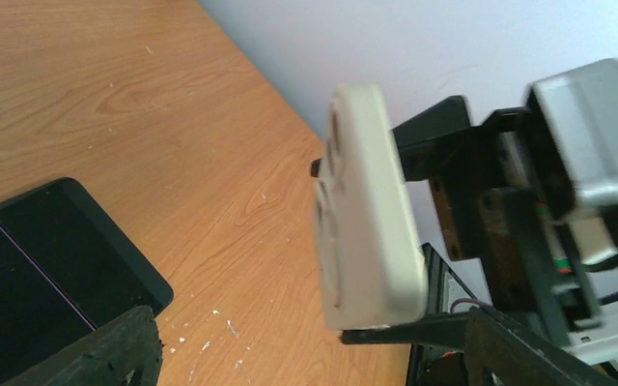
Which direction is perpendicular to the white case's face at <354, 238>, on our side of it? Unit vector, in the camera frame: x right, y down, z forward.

[-0.98, 0.09, -0.16]

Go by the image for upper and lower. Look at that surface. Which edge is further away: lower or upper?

lower

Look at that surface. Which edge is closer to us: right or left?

right

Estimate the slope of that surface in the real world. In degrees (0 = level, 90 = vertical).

53°

